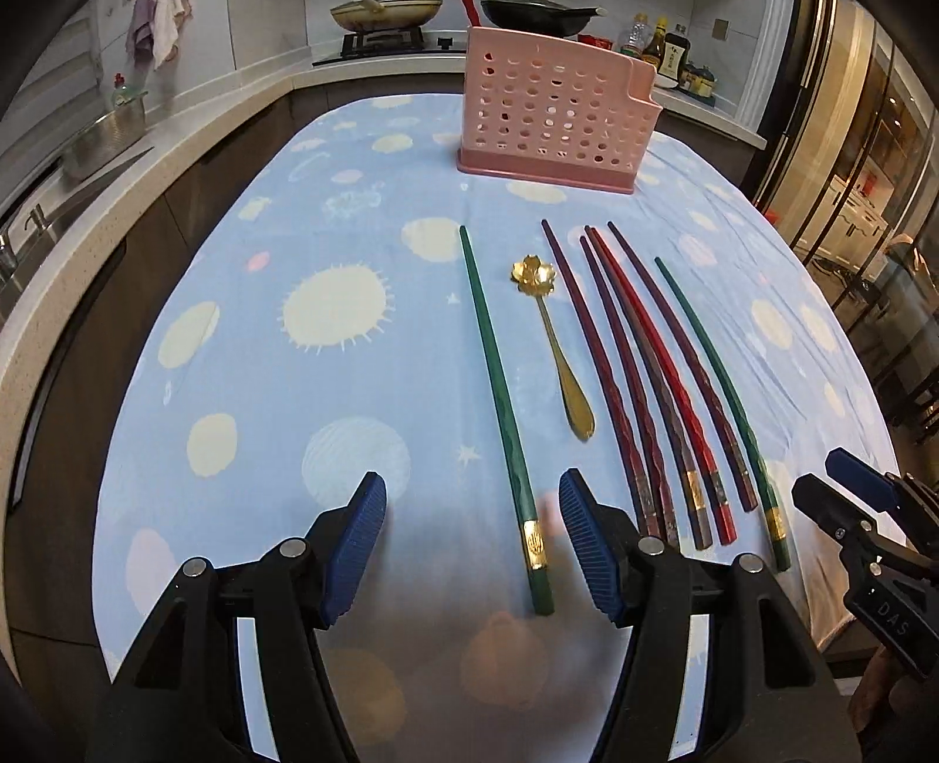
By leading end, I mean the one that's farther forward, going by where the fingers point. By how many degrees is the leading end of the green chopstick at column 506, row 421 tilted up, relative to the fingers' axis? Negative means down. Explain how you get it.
Ends: upper column 460, row 226; lower column 546, row 615
Axis, lower to upper (right, down, forward): (-0.15, -0.84, 0.52)
Fingers: (-0.01, -0.27, 0.96)
Result: 43
